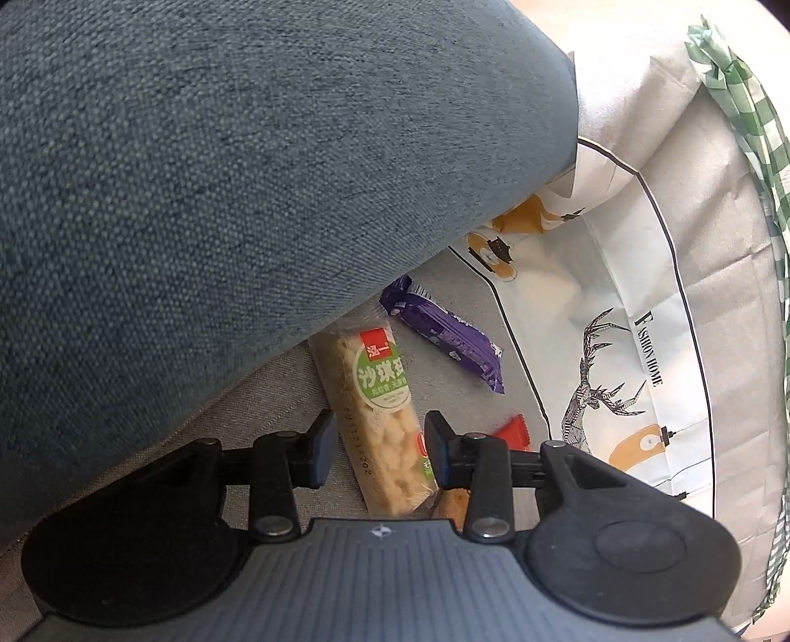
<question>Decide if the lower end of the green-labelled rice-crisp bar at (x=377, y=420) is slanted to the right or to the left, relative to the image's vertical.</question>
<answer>to the right</answer>
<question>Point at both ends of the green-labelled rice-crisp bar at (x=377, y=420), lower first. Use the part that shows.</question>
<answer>(x=404, y=516) and (x=351, y=324)</answer>
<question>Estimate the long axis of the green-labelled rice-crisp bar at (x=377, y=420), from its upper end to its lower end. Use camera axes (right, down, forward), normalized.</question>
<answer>(0.26, 0.96, -0.07)</answer>
